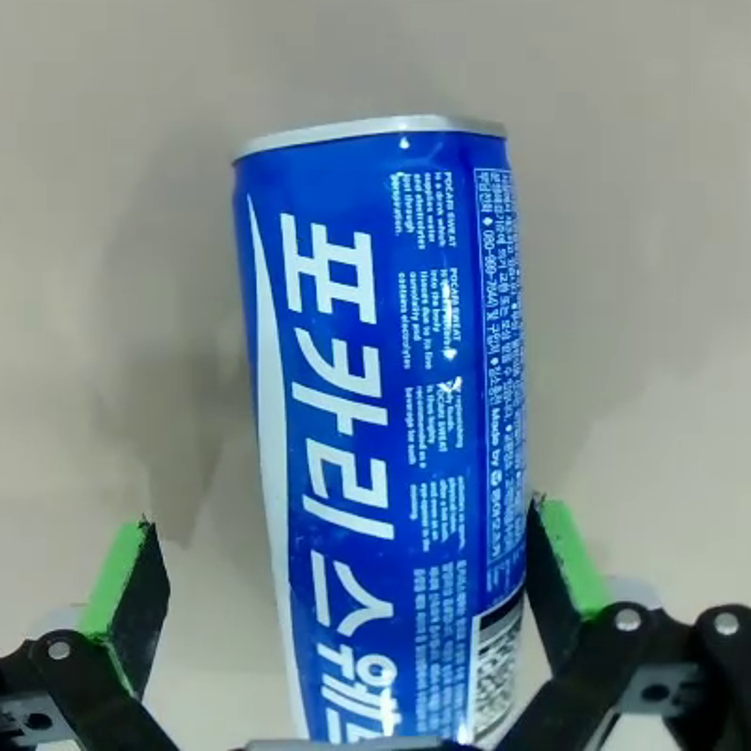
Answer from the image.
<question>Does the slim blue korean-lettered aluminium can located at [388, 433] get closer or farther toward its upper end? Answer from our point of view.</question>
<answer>closer</answer>
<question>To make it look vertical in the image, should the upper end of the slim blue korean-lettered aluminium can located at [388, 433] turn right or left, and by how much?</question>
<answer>turn it right by 6°</answer>
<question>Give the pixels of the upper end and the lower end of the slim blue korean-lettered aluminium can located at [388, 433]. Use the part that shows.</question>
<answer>[351, 122] and [418, 746]</answer>
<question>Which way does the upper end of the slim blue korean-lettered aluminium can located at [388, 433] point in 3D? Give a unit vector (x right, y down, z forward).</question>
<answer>(-0.11, -0.97, -0.21)</answer>
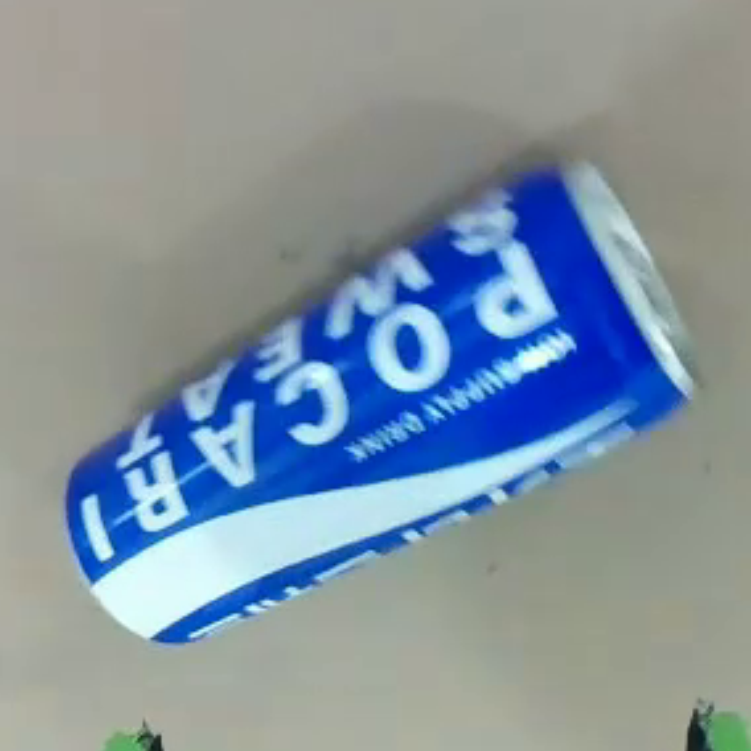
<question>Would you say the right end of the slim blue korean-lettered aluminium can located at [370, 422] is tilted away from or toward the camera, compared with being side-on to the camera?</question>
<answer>toward</answer>
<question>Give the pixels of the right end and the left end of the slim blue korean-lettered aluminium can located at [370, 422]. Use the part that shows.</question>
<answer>[653, 260] and [90, 586]</answer>
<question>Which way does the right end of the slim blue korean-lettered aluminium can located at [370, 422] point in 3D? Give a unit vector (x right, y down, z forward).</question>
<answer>(0.80, -0.48, -0.37)</answer>
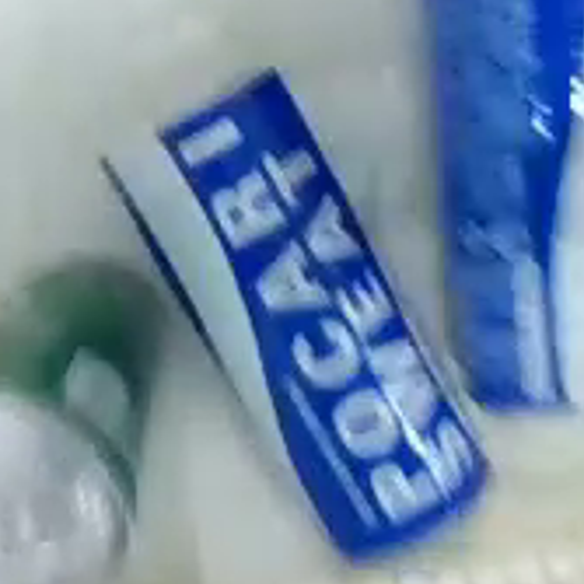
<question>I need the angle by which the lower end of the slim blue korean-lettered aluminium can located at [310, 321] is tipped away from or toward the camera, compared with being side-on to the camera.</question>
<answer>away by 10°</answer>
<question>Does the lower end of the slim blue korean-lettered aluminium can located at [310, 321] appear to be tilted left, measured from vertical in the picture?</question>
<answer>nope</answer>
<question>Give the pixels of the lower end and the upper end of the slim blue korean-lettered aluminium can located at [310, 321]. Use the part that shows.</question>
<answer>[423, 534] and [202, 106]</answer>
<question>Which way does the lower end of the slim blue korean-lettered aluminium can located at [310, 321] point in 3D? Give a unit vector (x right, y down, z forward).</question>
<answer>(0.45, 0.88, 0.15)</answer>
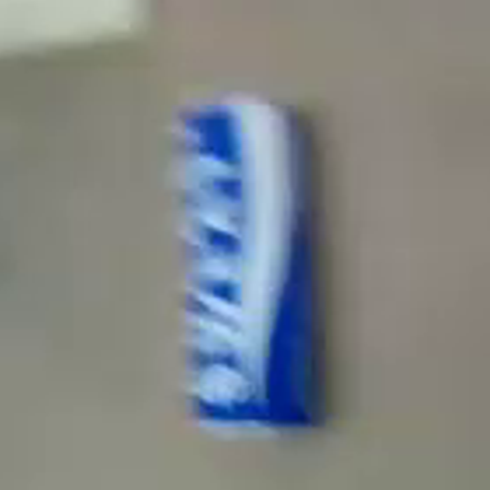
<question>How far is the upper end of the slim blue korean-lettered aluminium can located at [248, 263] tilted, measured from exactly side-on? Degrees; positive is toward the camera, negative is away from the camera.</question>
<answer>-4</answer>
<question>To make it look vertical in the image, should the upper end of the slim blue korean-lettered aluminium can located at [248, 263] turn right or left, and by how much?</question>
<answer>turn it right by 3°</answer>
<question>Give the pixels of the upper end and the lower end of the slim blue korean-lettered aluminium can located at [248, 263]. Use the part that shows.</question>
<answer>[237, 99] and [253, 428]</answer>
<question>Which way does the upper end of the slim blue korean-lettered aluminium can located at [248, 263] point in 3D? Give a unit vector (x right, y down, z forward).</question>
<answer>(-0.04, -1.00, 0.09)</answer>
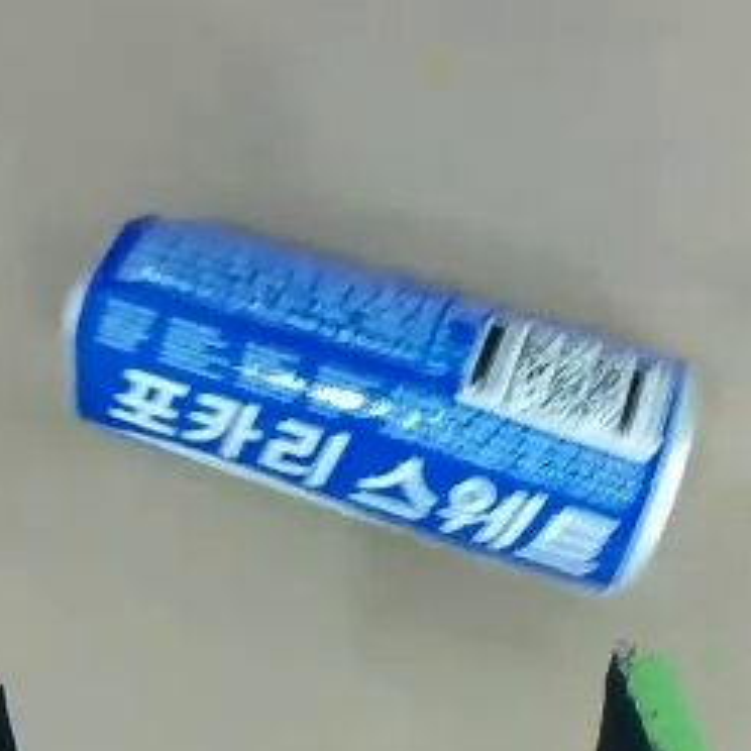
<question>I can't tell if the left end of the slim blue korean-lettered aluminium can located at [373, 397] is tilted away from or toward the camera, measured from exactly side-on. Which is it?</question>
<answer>away</answer>
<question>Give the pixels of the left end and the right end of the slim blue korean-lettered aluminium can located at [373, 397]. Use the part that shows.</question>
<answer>[73, 294] and [673, 501]</answer>
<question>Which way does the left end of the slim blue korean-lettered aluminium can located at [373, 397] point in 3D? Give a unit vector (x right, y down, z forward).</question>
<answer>(-0.94, -0.32, 0.14)</answer>
